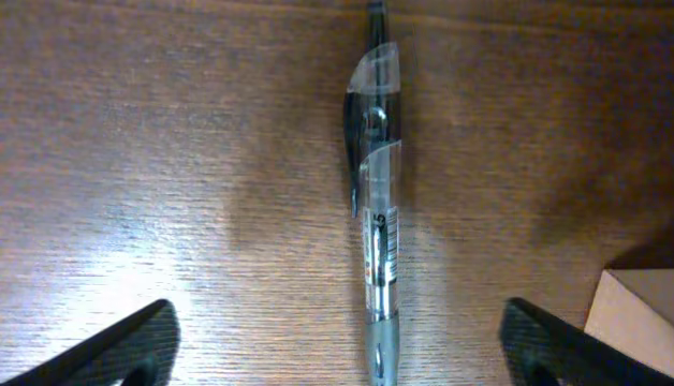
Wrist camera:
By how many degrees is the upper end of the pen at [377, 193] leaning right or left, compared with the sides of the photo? 2 degrees left
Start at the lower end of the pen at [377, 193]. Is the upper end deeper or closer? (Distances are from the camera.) closer
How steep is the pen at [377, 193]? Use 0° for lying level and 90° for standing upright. 2 degrees
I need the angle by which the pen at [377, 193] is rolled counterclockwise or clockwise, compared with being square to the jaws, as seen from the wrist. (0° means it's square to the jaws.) 5 degrees counterclockwise
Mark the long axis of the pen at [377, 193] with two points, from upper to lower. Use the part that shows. [369, 1] and [385, 385]
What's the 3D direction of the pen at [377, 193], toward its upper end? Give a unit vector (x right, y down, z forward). x=-0.08, y=-0.94, z=-0.33
